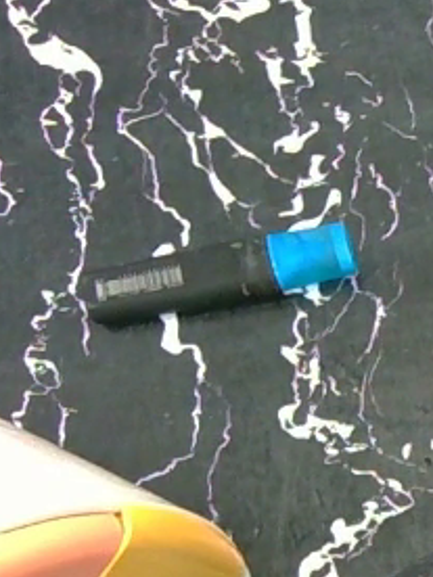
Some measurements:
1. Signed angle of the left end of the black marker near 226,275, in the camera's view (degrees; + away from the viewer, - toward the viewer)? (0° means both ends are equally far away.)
14
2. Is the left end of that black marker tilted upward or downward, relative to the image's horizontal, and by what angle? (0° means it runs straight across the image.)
11° down
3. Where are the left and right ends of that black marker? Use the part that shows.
83,302 and 352,251
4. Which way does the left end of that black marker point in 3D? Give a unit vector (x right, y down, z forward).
[-0.93, 0.25, 0.26]
